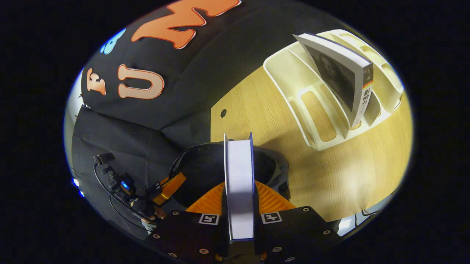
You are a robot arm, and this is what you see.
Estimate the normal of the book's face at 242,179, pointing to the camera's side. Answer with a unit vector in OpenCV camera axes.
(-0.01, -0.43, -0.90)

